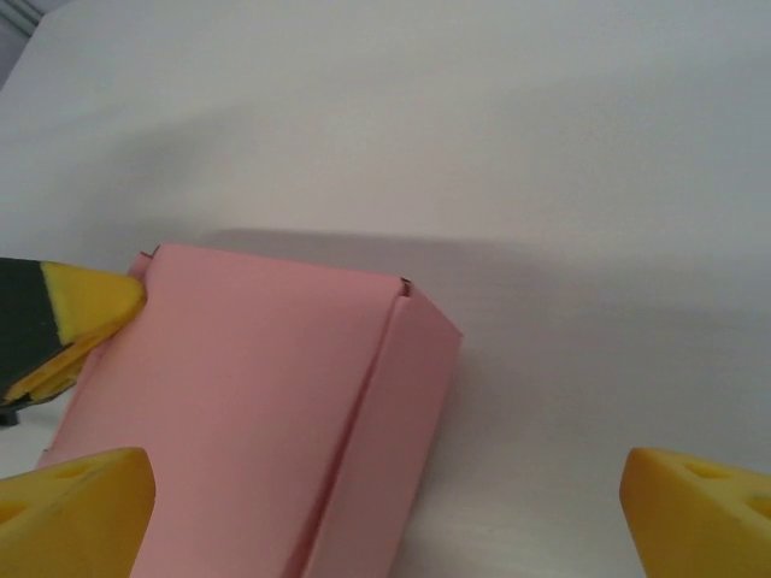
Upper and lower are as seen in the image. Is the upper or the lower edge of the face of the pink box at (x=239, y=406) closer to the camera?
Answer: Lower
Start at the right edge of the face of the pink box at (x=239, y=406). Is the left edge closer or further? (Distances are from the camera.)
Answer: Further
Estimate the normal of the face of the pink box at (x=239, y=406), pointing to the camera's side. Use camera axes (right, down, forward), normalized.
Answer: (-0.50, -0.38, -0.78)
